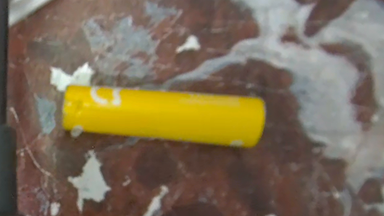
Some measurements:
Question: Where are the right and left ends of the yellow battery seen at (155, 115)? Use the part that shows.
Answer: (264, 123) and (63, 108)

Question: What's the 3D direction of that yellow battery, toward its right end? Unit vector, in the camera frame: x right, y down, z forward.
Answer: (0.97, 0.11, 0.20)

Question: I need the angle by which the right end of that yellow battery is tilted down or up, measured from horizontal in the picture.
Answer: Down by 4°.

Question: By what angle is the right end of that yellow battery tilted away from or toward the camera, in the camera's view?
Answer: Away by 8°.

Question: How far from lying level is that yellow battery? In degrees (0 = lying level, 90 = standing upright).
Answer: 0°.

